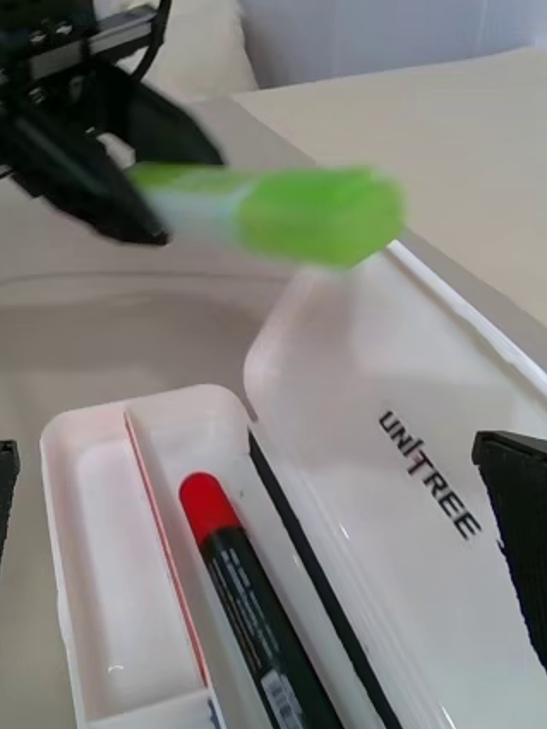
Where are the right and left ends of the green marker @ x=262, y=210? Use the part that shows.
x=403, y=229 and x=124, y=191

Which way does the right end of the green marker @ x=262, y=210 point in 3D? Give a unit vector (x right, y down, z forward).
x=0.76, y=0.26, z=-0.60

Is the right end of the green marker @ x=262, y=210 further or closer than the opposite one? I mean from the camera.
closer

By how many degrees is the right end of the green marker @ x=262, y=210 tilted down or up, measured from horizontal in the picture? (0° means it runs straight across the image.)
down by 8°

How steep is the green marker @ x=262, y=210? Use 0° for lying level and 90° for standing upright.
10°

